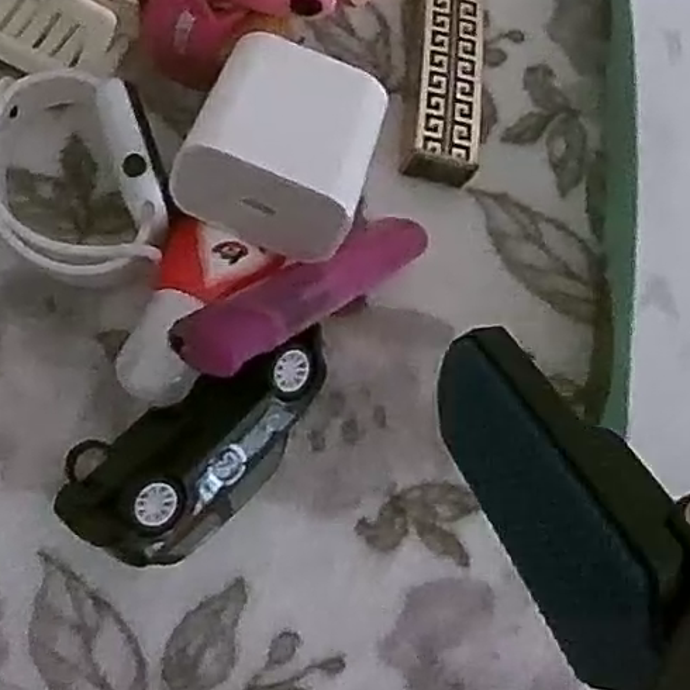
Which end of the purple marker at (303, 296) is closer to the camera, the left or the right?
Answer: the left end
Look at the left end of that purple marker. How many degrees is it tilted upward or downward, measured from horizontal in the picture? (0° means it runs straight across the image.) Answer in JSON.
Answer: {"direction": "down", "degrees": 29}
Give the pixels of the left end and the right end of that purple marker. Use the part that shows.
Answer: (181, 360) and (423, 227)
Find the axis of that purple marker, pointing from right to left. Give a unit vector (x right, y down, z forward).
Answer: (-0.63, 0.39, -0.68)
